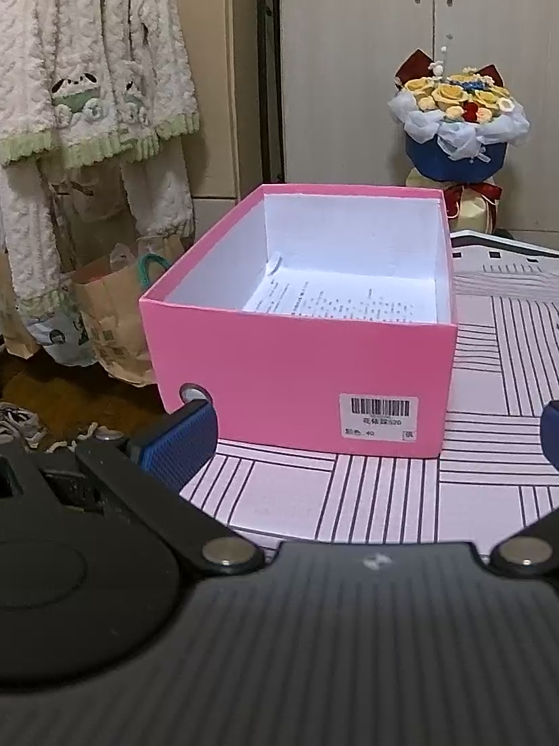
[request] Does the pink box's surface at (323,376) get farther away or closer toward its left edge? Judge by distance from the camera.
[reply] Farther away
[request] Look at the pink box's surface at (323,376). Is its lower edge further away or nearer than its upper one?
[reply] Further away
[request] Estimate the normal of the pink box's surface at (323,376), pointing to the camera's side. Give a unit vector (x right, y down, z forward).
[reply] x=-0.27, y=0.59, z=-0.77
